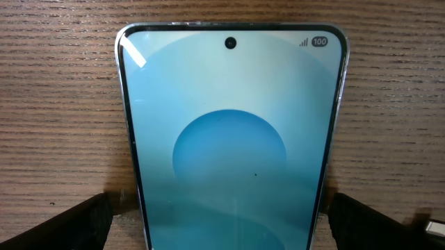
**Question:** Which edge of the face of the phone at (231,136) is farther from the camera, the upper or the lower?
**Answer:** The lower edge

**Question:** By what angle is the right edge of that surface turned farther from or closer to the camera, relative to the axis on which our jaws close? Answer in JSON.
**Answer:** {"direction": "closer", "degrees": 1}

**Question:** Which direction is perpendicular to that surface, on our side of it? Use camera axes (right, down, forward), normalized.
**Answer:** x=-0.02, y=0.35, z=-0.94

